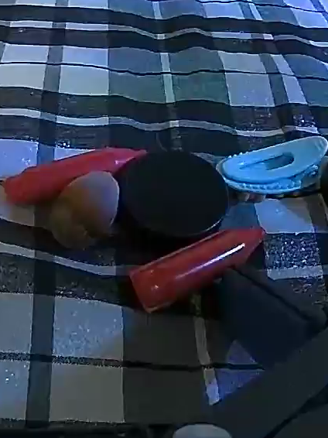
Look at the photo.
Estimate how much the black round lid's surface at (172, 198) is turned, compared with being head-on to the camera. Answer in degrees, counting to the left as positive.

-14

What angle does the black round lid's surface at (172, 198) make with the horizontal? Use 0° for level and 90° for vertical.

2 deg

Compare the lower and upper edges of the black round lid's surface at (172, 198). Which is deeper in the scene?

upper

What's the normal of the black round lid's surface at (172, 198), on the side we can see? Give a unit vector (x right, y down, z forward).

x=0.18, y=-0.60, z=-0.78

